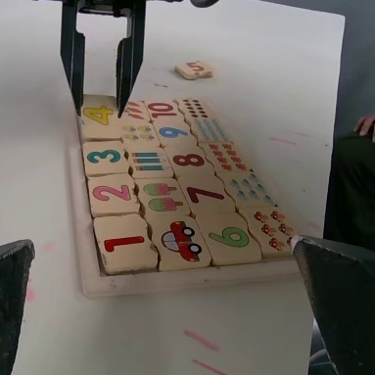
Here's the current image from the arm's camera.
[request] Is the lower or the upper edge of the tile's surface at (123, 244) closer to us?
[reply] The lower edge
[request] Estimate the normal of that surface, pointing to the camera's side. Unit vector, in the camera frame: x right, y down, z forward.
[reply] x=0.19, y=-0.79, z=-0.59
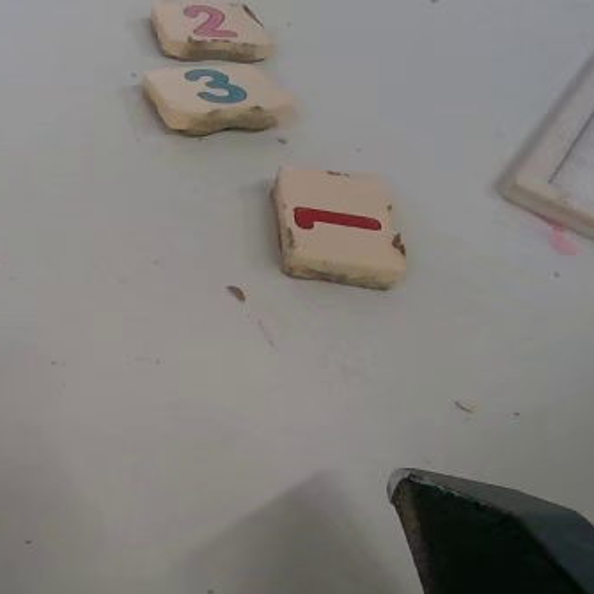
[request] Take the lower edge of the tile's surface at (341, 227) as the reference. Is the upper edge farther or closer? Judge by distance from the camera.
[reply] Farther
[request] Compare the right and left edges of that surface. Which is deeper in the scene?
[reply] The right edge
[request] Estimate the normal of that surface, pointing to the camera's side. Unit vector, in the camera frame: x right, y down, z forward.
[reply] x=0.30, y=-0.72, z=-0.63
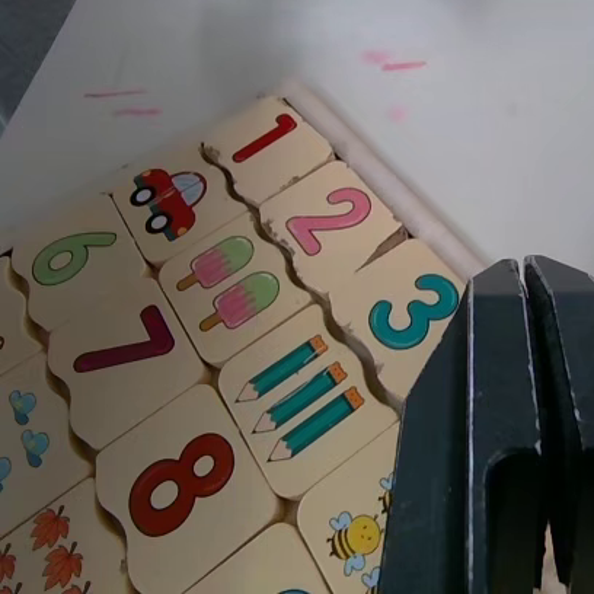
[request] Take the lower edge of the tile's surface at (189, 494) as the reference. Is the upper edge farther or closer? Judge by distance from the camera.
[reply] Farther
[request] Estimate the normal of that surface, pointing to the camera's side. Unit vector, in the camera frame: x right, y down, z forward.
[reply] x=-0.34, y=-0.48, z=-0.81
